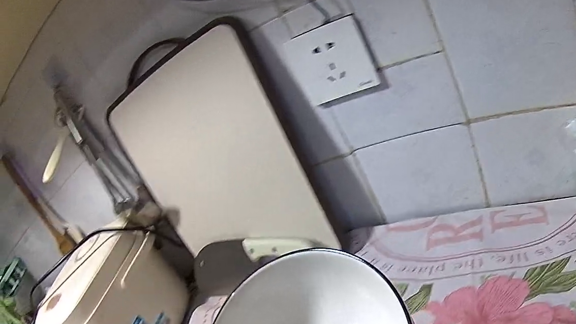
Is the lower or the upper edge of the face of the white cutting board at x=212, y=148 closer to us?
the upper edge
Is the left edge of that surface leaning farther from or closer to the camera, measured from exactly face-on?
farther from the camera
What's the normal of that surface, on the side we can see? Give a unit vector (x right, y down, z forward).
(-0.39, 0.40, -0.83)
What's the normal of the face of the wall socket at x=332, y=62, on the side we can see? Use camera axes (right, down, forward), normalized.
(-0.32, 0.51, -0.80)
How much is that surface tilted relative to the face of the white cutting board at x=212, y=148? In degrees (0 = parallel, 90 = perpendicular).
7 deg
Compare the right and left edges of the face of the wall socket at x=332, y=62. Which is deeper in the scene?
the left edge
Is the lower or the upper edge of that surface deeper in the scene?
the lower edge
